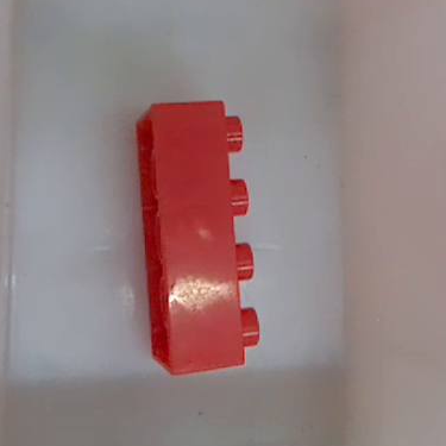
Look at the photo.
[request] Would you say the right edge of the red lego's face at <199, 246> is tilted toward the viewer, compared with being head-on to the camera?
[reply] no
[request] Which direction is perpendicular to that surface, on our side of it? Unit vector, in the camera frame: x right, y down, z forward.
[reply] (0.21, -0.02, -0.98)
